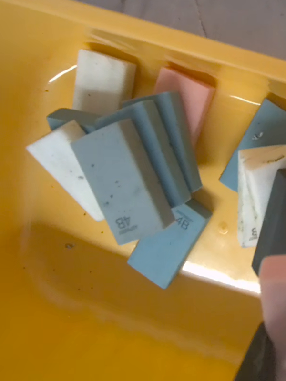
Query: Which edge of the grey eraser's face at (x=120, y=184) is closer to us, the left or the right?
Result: right
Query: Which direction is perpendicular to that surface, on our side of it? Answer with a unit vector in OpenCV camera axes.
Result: [-0.56, 0.29, -0.78]
